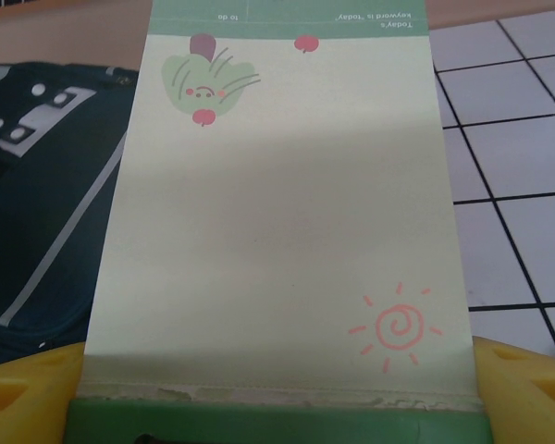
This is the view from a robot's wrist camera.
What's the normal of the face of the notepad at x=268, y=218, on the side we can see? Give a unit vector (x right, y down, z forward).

x=-0.03, y=-0.39, z=-0.92

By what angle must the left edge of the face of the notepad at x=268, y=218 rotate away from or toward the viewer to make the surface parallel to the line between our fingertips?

Turn it toward the viewer by 2°.

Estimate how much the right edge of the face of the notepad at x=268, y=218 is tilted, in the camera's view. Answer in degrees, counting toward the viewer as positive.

3

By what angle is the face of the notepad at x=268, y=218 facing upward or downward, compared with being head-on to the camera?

Upward by 24°.

